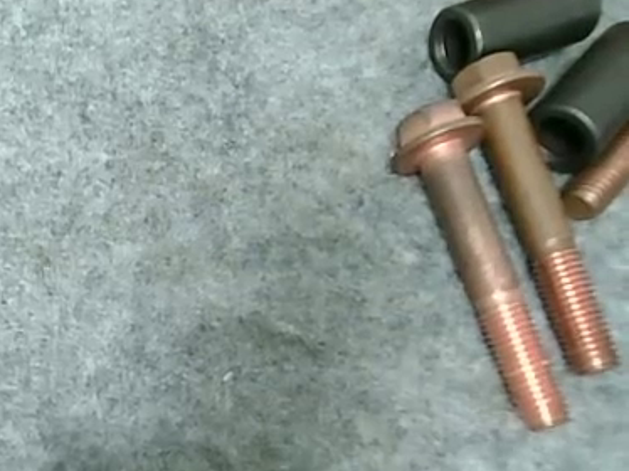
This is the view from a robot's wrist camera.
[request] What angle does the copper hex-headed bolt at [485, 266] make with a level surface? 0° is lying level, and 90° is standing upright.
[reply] 4 deg
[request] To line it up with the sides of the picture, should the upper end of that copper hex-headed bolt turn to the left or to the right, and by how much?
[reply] turn it to the right by 22 deg
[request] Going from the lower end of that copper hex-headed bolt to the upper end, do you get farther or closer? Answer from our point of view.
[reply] farther
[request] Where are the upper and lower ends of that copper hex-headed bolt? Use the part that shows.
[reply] [422, 108] and [549, 426]
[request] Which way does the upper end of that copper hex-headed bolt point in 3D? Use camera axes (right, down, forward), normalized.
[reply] x=-0.33, y=-0.89, z=0.32
